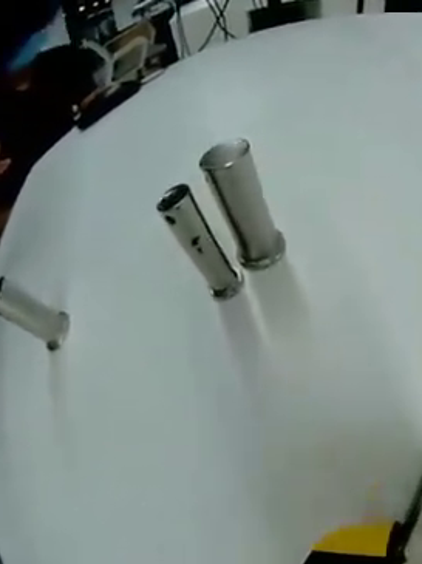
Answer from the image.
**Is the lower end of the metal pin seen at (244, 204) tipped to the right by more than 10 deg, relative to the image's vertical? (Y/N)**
Y

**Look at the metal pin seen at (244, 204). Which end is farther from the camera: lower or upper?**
The lower end

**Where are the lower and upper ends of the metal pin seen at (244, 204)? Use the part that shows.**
(271, 265) and (220, 143)

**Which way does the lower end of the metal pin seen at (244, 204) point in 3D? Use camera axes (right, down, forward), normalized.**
x=0.44, y=0.52, z=0.73

